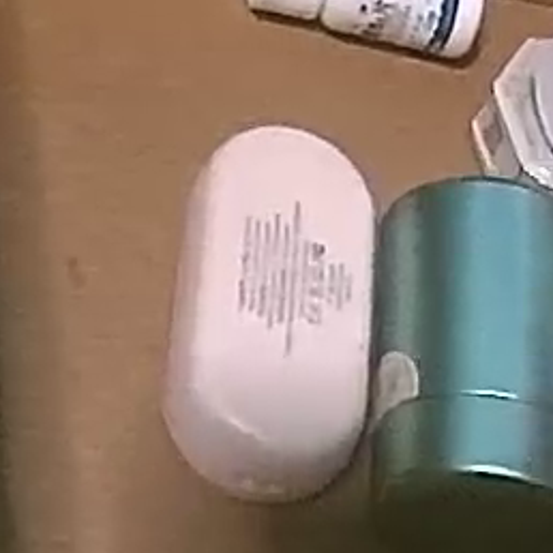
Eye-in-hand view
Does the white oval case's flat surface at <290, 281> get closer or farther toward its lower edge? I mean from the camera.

Closer.

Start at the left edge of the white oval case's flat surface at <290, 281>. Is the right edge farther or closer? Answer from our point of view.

Farther.

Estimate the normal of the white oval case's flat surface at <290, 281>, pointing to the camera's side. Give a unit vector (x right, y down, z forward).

(0.21, -0.49, -0.85)

